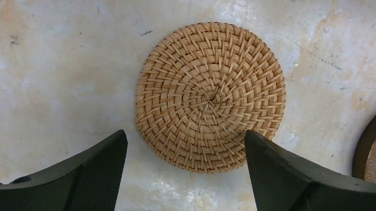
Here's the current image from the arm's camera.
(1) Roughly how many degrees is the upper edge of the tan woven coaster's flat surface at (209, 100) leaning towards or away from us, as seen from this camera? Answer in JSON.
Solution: {"direction": "towards", "degrees": 6}
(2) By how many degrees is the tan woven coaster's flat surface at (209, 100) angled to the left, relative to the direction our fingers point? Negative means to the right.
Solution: -1
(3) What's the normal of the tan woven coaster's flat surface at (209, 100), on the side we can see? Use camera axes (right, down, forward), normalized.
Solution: [0.02, 0.13, -0.99]
